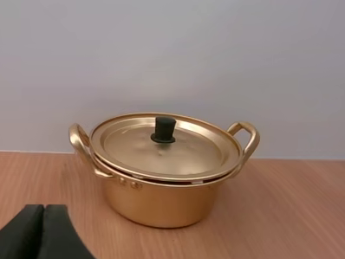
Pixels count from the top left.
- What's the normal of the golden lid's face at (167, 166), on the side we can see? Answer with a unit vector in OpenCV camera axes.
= x=0.11, y=-0.92, z=-0.38
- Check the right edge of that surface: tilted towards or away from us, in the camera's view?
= Away
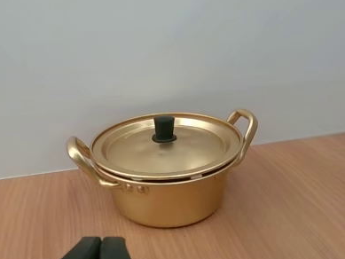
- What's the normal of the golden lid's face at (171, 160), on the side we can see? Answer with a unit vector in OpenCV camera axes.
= x=-0.05, y=-0.92, z=-0.38
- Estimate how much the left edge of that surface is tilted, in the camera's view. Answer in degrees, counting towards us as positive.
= -6
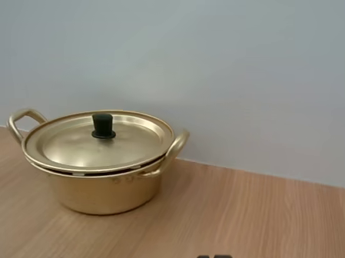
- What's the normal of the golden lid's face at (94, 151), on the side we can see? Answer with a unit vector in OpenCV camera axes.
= x=-0.01, y=-0.92, z=-0.40
